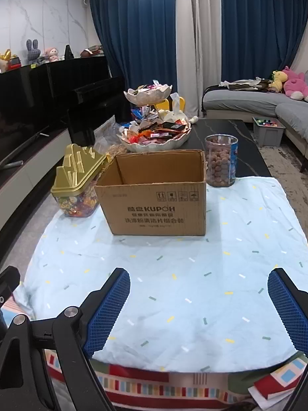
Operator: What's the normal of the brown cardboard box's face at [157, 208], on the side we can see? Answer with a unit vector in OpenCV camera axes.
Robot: x=-0.18, y=0.66, z=-0.73
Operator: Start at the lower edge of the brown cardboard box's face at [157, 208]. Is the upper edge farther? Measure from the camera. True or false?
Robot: false
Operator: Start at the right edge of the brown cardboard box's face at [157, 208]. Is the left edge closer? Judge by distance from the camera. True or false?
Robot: false
